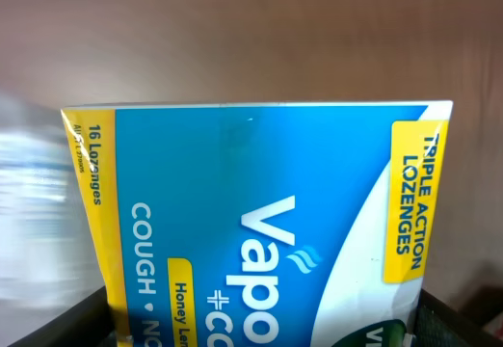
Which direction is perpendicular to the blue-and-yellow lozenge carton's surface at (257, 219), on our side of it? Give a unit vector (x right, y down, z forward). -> (-0.12, 0.16, -0.98)
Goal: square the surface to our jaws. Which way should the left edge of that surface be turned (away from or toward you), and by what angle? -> Turn it 3 degrees toward me.
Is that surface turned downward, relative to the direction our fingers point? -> No.
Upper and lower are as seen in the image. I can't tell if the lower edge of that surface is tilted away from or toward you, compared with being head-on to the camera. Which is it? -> Away from me.
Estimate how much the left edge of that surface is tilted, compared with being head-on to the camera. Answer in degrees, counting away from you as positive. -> 6
